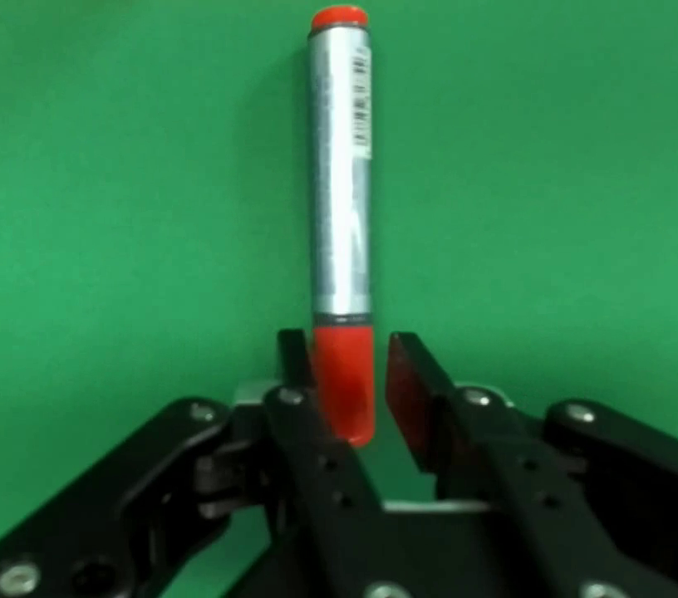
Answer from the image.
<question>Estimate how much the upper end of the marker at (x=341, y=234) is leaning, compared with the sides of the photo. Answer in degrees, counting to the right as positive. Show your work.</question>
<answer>Ends: upper (x=337, y=6); lower (x=345, y=445)
Result: -1</answer>
